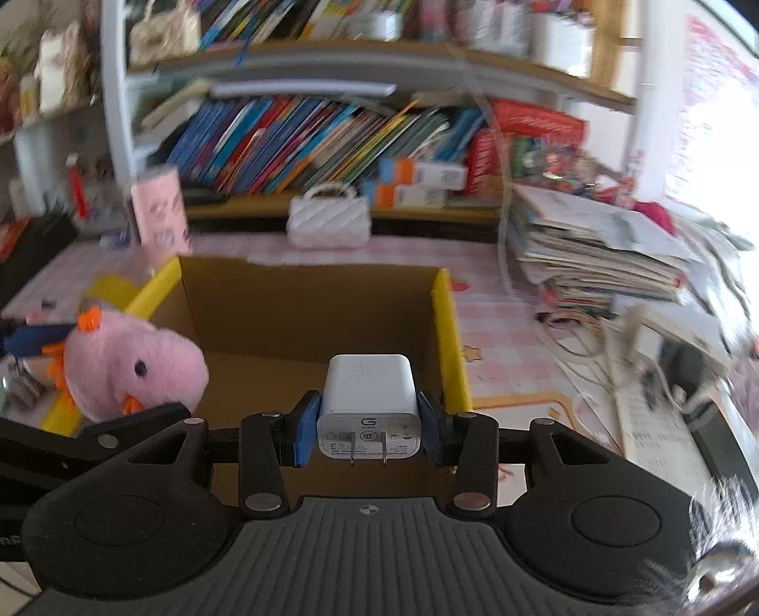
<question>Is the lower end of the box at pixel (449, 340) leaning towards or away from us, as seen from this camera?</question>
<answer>towards us</answer>
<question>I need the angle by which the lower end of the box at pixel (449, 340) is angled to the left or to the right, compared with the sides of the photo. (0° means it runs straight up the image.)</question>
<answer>9 degrees to the right</answer>
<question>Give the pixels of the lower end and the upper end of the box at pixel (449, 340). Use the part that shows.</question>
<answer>(459, 412) and (436, 268)</answer>
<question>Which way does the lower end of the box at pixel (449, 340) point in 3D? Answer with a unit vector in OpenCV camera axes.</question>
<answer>(-0.04, 0.59, -0.81)</answer>
